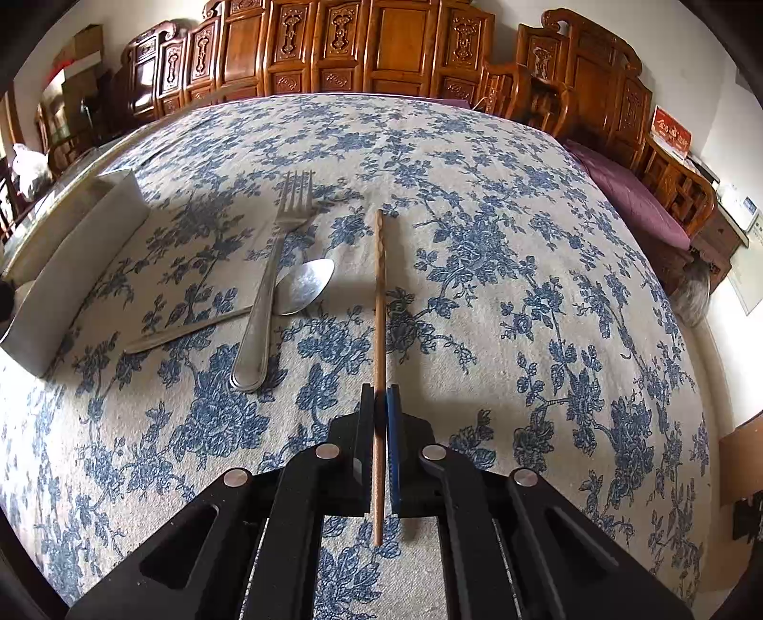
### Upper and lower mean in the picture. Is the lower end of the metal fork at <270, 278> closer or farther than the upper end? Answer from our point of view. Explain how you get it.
Ends: lower <244, 391>; upper <307, 169>
Axis, upper to lower (right, down, forward): [0.03, 0.79, -0.61]
Result: Closer.

